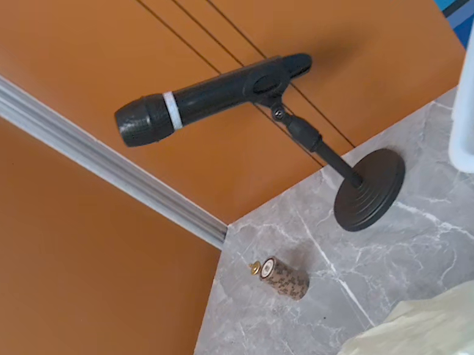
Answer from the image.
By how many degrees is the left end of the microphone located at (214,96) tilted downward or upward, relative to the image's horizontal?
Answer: 20° downward
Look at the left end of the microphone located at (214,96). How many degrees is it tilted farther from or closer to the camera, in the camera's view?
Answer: 7° closer to the camera
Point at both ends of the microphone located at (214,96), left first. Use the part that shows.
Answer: (118,130) and (312,61)
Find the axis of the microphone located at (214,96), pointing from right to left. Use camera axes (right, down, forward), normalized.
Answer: (-0.94, 0.31, -0.12)
